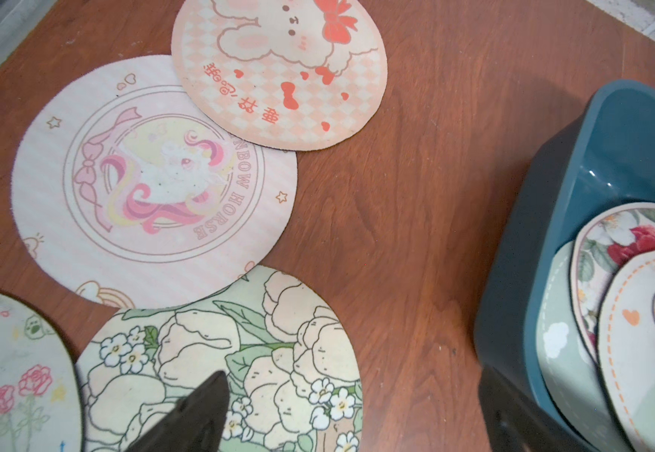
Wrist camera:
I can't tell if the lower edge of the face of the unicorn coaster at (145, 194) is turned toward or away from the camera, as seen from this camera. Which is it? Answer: Toward.
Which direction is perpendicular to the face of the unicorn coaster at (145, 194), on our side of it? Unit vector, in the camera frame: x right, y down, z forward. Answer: x=0.07, y=-0.24, z=-0.97
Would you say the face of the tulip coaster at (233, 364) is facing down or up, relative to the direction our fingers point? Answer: Up.
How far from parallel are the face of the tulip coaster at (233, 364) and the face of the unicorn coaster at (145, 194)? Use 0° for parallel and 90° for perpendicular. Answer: 1 degree.
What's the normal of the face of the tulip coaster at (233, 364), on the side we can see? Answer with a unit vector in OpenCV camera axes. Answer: x=0.08, y=-0.23, z=-0.97
